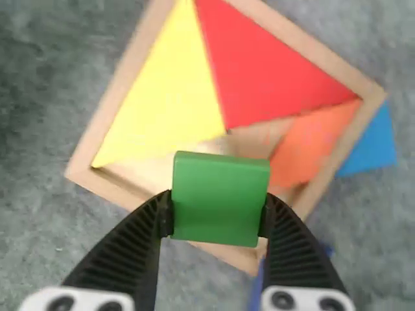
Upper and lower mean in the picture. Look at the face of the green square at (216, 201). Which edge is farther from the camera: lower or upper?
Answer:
The lower edge.
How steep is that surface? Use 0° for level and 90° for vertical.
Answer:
8 deg.
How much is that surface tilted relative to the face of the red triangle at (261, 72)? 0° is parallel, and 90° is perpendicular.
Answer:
7 deg.
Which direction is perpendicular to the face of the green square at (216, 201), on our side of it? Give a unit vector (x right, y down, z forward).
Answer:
[-0.02, 0.28, -0.96]
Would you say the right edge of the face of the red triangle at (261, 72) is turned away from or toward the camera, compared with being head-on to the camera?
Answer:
Away from the camera.
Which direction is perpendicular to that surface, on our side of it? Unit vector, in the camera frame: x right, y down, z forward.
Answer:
[0.07, 0.20, -0.98]
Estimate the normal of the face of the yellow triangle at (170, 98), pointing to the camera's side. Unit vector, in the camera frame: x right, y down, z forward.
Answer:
[0.05, 0.20, -0.98]
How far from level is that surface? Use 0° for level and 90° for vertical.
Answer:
3 deg.
